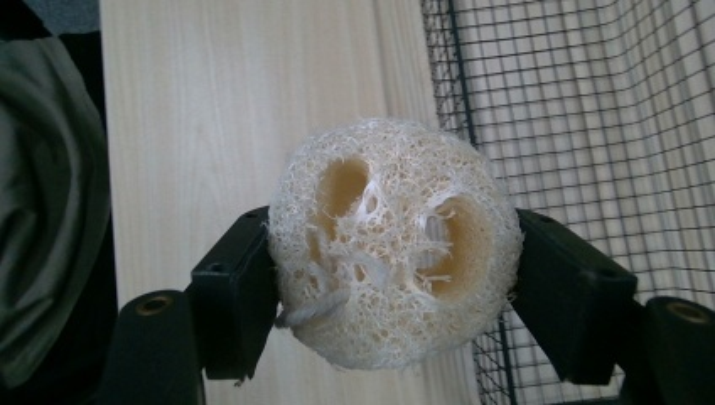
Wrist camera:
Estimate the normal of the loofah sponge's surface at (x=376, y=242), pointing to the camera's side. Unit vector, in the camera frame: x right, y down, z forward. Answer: x=0.03, y=-0.16, z=-0.99
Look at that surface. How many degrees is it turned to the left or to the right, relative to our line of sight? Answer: 4° right.
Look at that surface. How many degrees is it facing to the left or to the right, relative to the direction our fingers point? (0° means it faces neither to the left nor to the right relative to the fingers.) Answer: 1° right.
